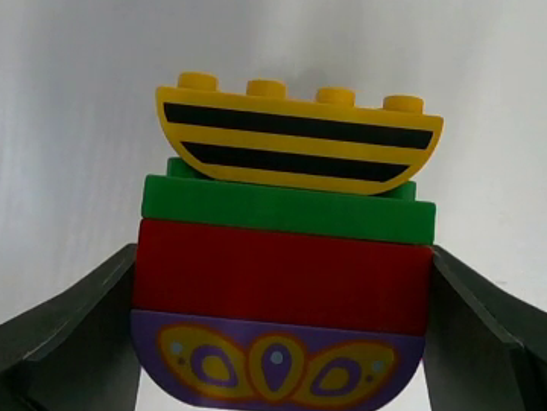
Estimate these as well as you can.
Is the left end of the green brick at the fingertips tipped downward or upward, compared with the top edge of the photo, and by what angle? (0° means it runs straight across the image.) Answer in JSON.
{"direction": "up", "degrees": 7}
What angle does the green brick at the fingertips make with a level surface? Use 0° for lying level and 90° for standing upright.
4°.
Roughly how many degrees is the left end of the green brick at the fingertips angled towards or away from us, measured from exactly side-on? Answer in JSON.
{"direction": "towards", "degrees": 3}
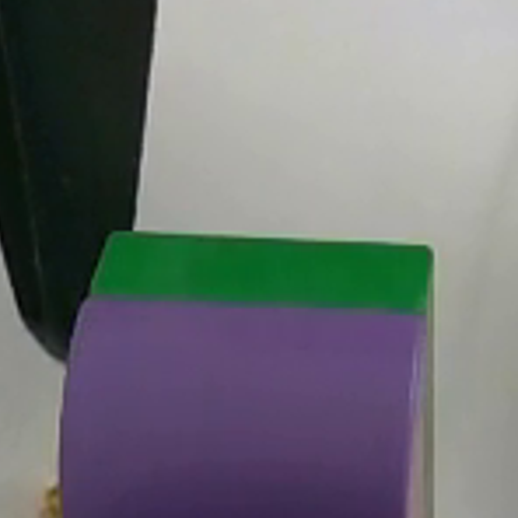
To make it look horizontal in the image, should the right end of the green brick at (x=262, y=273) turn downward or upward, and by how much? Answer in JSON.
{"turn": "up", "degrees": 4}
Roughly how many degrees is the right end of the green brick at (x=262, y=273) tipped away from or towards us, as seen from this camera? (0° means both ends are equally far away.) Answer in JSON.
{"direction": "towards", "degrees": 10}
